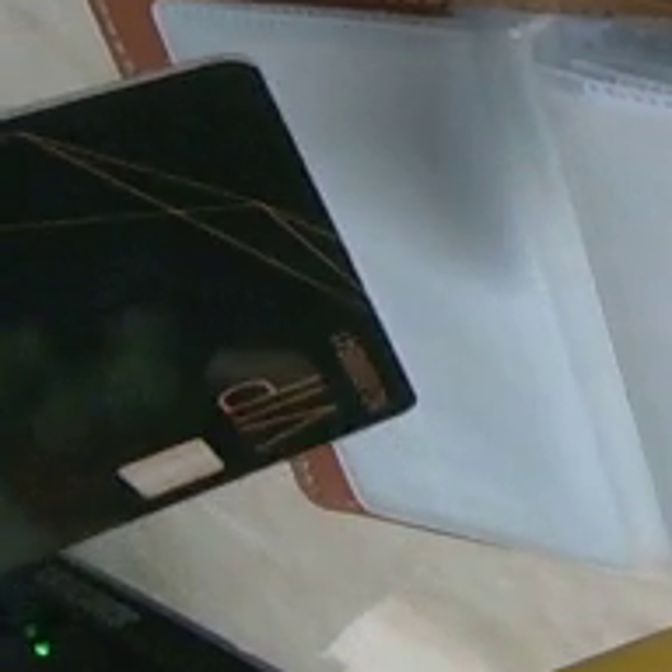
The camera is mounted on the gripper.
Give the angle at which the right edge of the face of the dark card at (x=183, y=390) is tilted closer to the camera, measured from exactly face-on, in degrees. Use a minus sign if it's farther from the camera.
-5
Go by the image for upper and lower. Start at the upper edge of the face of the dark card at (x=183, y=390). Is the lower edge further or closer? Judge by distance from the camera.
Further
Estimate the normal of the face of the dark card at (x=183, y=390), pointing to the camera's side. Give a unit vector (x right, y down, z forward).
[0.14, 0.52, -0.84]
